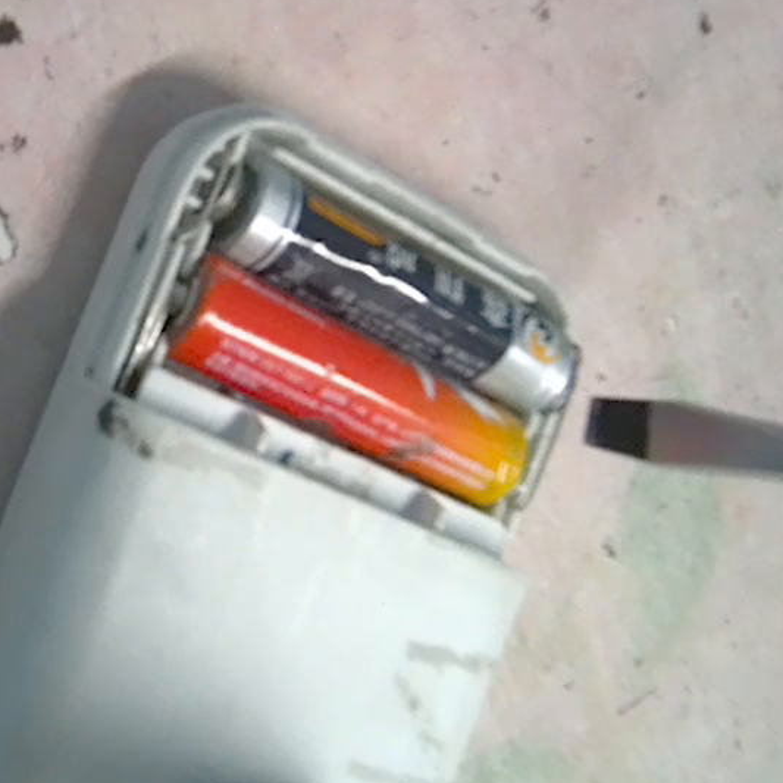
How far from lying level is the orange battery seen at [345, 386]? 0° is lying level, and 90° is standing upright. 1°
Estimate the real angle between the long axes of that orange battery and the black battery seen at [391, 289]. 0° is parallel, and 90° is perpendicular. 2°
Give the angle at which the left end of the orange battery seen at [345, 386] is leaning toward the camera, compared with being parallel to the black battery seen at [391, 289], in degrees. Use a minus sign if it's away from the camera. 2
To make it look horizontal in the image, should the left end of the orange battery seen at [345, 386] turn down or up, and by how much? turn it down by 27°
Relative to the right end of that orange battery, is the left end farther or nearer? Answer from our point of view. nearer
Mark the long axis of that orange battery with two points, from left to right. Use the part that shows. [186, 305] and [522, 476]
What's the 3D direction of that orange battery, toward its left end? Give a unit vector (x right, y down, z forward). x=-0.72, y=-0.36, z=-0.60
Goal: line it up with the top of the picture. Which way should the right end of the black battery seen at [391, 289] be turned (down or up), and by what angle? turn it up by 28°
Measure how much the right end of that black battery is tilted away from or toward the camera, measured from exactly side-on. away by 34°
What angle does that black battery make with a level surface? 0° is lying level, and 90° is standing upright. 2°
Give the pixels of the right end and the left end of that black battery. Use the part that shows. [571, 387] and [228, 201]
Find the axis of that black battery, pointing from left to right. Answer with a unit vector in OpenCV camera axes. x=0.73, y=0.35, z=0.58
